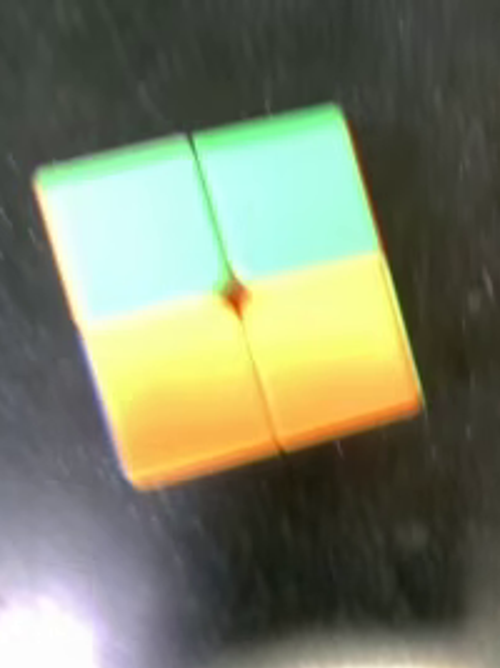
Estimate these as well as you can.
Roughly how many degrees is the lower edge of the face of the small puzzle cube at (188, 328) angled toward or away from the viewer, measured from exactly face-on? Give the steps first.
Normal (right, down, forward): (-0.04, -0.10, -0.99)
Result: 6 degrees toward
